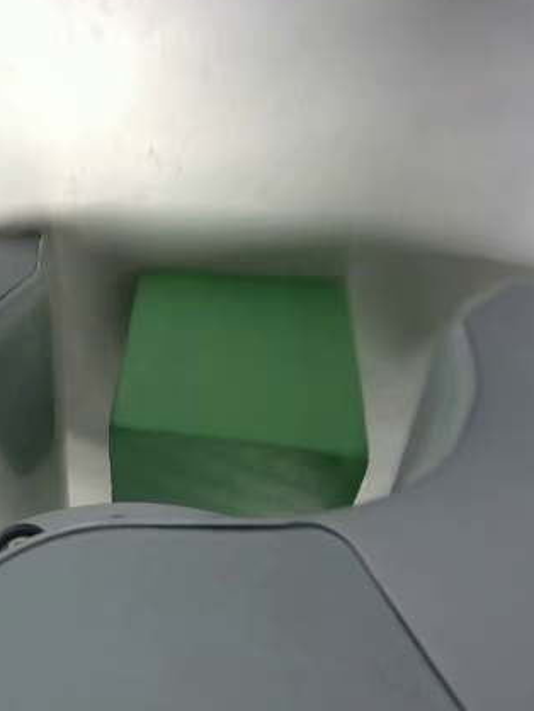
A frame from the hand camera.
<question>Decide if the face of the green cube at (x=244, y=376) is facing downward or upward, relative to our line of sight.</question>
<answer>Up</answer>
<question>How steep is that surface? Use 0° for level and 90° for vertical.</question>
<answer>90°</answer>
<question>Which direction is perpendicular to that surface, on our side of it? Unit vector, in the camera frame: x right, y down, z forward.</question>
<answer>[0.13, -0.68, -0.72]</answer>
